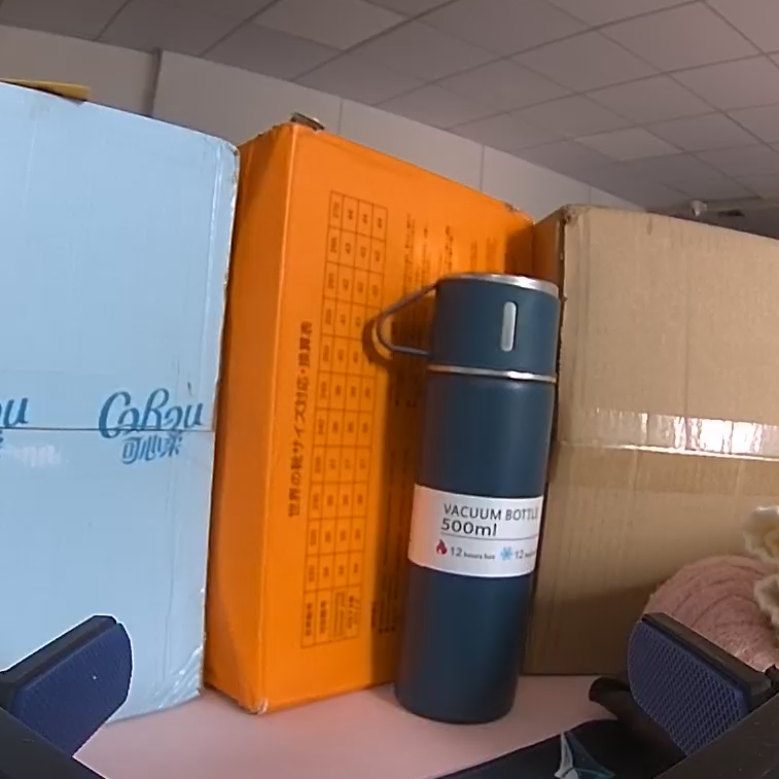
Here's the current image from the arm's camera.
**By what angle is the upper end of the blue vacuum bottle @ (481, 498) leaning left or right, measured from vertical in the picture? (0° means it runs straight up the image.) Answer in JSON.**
{"direction": "right", "degrees": 6}

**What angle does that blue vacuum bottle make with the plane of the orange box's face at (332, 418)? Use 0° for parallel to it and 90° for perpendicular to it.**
2°

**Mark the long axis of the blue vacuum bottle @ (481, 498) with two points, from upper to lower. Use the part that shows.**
(502, 274) and (454, 722)

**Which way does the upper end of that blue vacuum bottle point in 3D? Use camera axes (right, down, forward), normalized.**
[0.09, -1.00, 0.01]

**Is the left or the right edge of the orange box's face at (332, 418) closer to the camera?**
the left edge

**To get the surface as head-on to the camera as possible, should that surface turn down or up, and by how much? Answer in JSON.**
{"turn": "up", "degrees": 4}

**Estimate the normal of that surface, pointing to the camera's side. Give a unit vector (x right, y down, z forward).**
[0.70, 0.03, -0.72]

